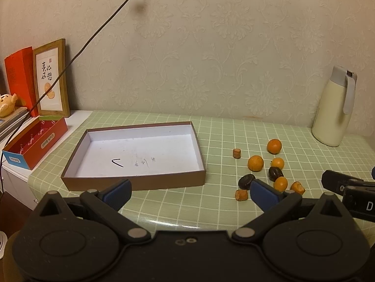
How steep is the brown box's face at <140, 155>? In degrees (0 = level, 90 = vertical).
0°
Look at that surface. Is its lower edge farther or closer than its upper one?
closer
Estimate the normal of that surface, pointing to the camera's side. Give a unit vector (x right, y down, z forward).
[0.00, -0.82, -0.58]
